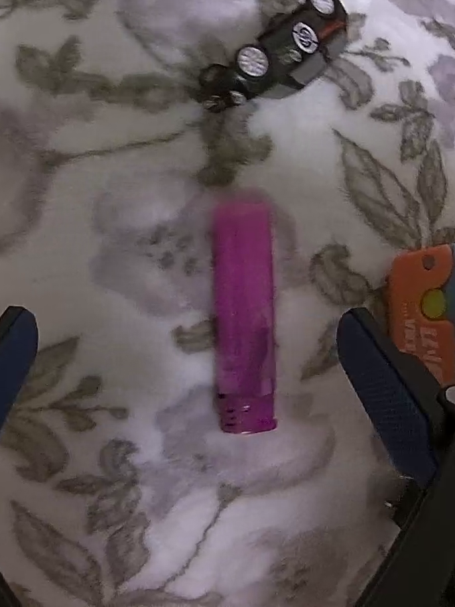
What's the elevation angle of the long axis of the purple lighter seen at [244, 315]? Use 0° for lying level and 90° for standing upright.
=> 1°.
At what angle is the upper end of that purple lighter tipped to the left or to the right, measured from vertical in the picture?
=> 3° left.
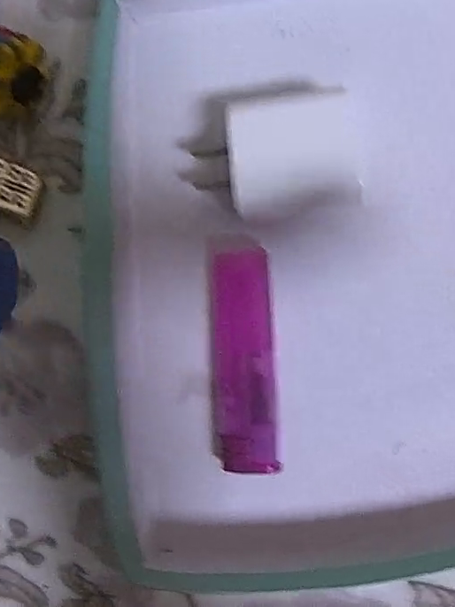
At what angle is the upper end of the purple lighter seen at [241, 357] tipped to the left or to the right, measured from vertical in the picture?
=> 3° left.
